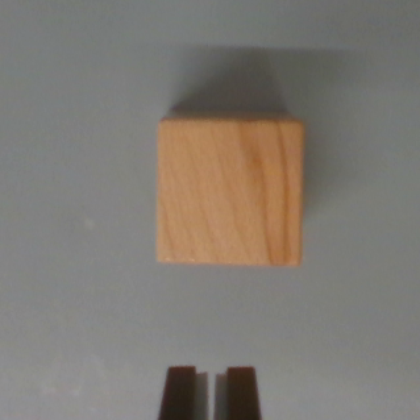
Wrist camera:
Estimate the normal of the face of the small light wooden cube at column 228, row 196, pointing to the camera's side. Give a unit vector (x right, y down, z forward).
[-0.02, 0.17, -0.98]
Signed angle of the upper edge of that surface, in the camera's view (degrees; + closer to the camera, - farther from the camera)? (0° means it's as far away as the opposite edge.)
9
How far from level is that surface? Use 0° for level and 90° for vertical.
1 degree
